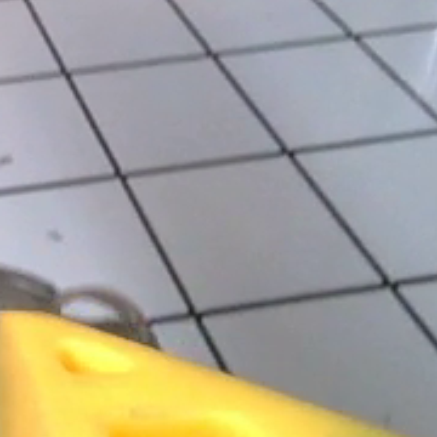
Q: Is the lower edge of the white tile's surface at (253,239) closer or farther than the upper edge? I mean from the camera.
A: closer
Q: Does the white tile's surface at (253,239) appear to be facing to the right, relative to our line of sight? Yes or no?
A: yes
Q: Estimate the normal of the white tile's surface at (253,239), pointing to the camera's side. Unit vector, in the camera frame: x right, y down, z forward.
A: x=0.17, y=-0.72, z=-0.68
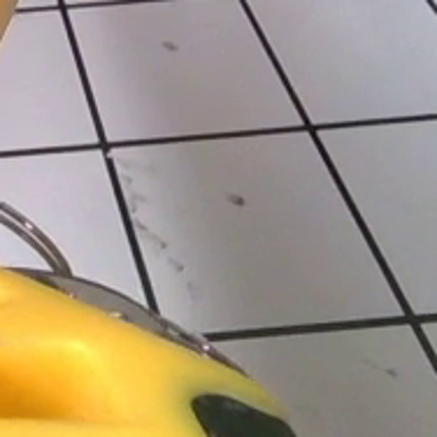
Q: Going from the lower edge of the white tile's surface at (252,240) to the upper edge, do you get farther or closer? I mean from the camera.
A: farther
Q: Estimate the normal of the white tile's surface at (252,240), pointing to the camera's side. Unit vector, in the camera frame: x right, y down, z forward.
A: x=0.19, y=-0.58, z=-0.79
